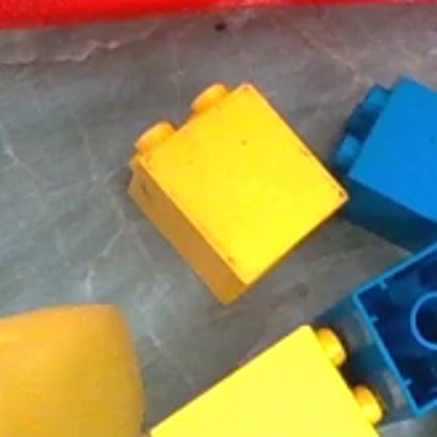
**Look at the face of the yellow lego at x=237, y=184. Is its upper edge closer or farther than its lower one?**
farther

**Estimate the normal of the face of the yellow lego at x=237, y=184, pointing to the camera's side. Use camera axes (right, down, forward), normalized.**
x=0.12, y=-0.22, z=-0.97

